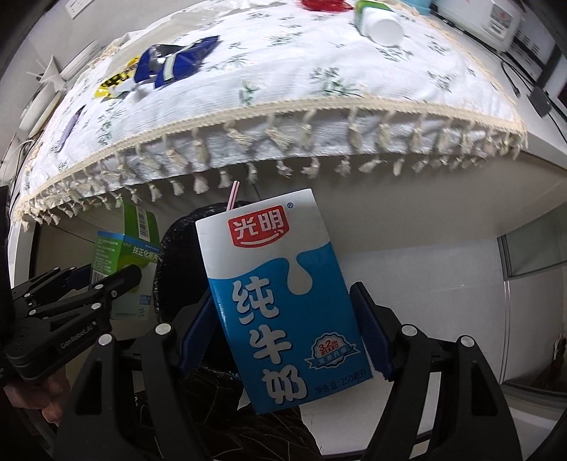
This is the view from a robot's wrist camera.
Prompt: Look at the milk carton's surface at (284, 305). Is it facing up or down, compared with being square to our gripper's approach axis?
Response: Up.

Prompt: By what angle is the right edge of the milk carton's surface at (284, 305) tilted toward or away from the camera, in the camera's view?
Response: Away by 2°.

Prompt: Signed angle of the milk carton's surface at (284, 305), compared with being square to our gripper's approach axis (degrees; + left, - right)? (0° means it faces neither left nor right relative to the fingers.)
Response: -3

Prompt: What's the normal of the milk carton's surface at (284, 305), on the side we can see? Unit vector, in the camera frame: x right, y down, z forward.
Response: [0.03, -0.31, -0.95]

